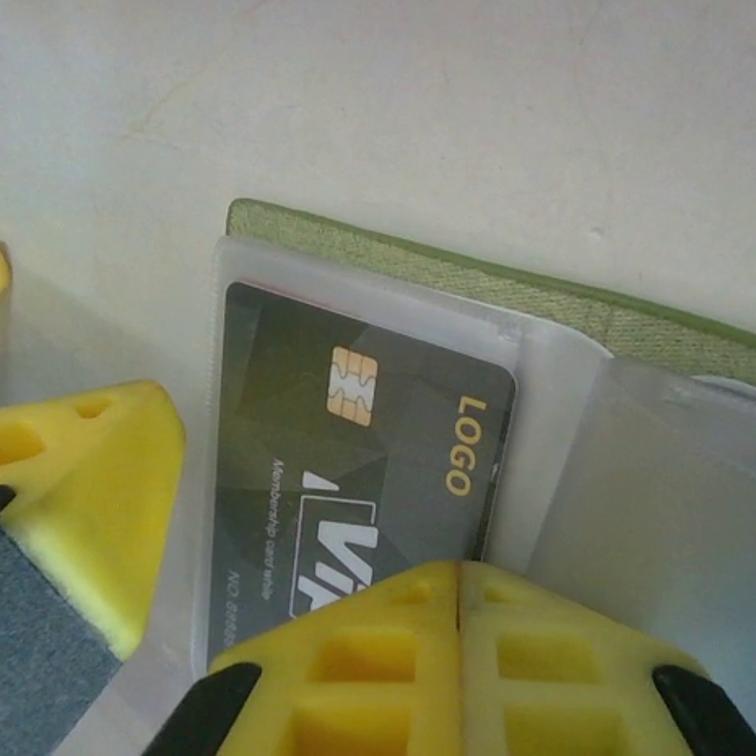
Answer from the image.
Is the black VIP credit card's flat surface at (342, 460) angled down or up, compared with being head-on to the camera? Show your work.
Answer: Normal (right, down, forward): [-0.61, 0.20, -0.77]
Result: down
